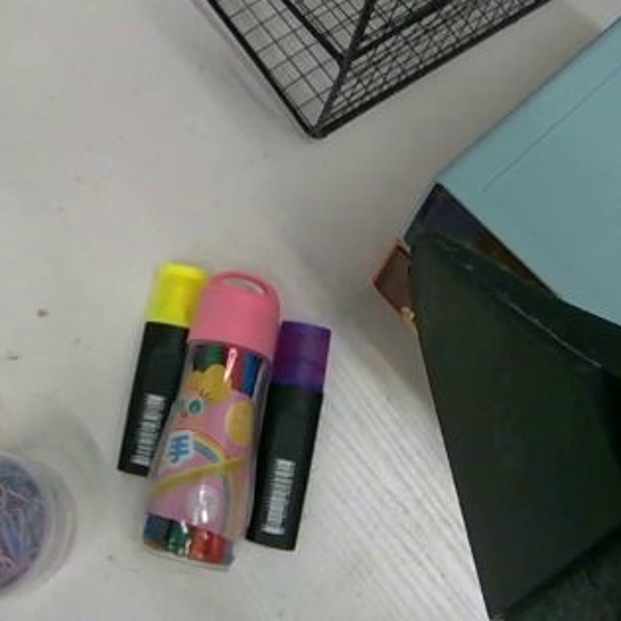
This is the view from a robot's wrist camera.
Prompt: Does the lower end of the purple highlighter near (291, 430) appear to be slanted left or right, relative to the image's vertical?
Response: left

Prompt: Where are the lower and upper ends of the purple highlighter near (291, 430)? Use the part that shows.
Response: (270, 546) and (309, 323)

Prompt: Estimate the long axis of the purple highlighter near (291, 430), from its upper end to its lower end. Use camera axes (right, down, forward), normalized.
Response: [-0.18, 0.96, -0.22]

